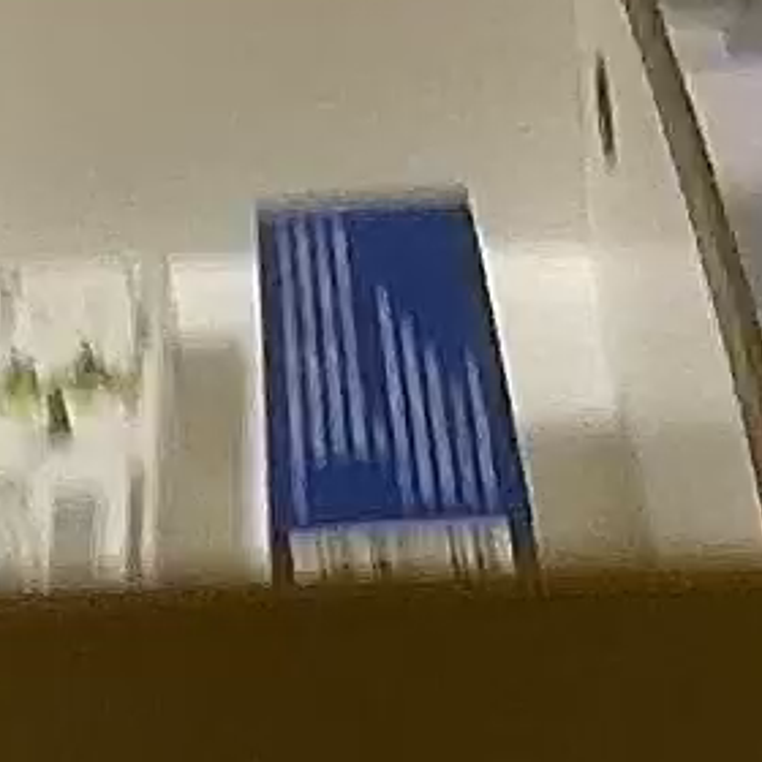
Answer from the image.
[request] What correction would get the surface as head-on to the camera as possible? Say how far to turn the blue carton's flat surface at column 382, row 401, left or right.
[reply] turn it right by 5 deg
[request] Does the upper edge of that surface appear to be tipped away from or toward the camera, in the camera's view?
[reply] away
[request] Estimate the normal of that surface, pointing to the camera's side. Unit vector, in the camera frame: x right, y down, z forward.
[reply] [-0.06, -0.81, -0.59]
